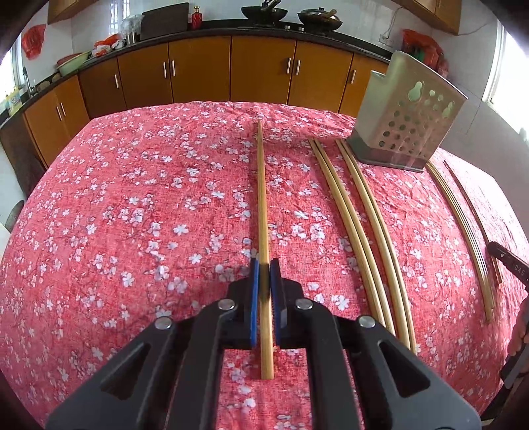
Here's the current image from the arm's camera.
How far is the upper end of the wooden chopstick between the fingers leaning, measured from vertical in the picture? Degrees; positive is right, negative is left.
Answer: -2
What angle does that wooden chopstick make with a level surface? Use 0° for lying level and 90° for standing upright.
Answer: 0°
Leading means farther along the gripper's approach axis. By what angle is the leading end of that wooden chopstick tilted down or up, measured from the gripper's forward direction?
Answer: up by 37°
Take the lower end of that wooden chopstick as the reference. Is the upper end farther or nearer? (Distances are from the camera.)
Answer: farther
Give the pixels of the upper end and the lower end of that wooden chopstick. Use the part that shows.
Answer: (259, 120) and (267, 379)
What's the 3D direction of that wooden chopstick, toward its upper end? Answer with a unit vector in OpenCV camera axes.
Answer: [-0.03, -0.79, 0.61]
